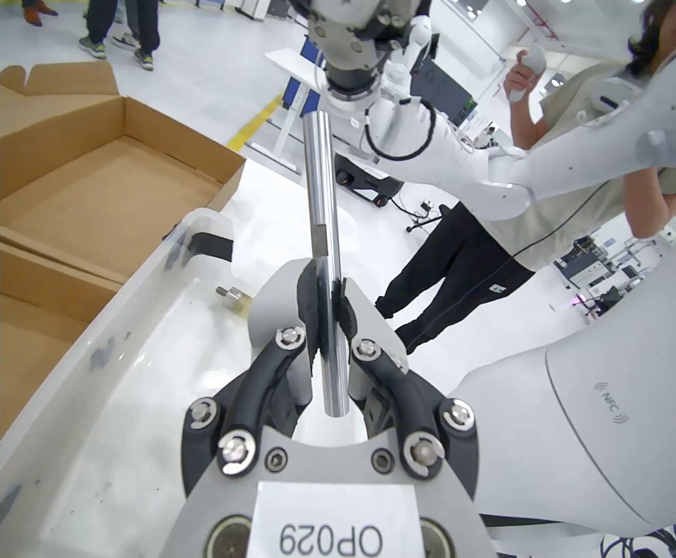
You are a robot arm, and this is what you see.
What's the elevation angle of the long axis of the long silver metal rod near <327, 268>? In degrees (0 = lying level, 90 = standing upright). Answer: 40°
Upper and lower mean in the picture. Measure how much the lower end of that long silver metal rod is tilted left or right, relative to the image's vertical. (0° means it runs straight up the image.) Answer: right by 4°
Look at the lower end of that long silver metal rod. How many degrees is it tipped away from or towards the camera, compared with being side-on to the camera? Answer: away by 5°
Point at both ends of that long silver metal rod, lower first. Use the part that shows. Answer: <338, 417> and <316, 111>
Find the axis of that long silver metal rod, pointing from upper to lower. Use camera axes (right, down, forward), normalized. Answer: x=0.07, y=0.99, z=0.11
